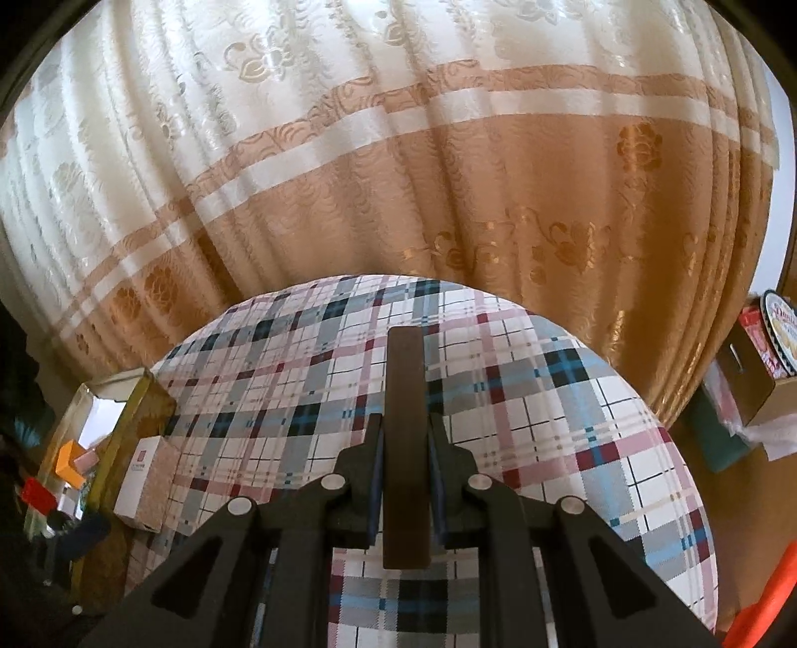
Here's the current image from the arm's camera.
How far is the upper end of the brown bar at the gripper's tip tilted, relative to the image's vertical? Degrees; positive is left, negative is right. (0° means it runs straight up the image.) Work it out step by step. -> Ends: upper (x=406, y=326); lower (x=404, y=569)
Result: -1
